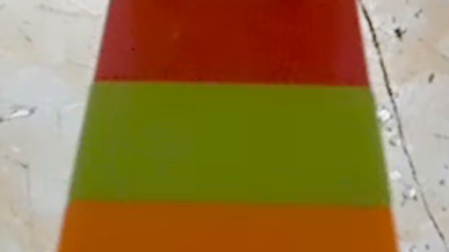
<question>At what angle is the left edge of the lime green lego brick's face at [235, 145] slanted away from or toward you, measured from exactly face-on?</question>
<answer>Away by 1 deg</answer>
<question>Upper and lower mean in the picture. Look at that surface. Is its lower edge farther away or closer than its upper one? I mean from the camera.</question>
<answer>Closer</answer>
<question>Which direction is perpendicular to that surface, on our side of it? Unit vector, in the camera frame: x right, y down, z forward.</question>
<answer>x=-0.01, y=-0.78, z=-0.62</answer>
